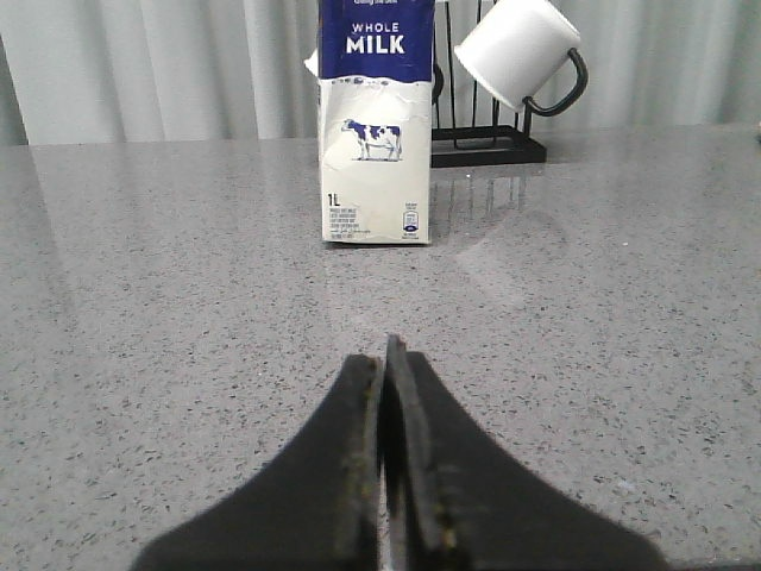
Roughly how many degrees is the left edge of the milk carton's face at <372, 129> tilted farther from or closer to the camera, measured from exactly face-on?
farther by 3°

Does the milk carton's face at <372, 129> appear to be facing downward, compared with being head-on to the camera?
yes

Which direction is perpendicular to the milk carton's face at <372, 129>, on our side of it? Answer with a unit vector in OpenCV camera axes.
(-0.04, 0.43, -0.90)

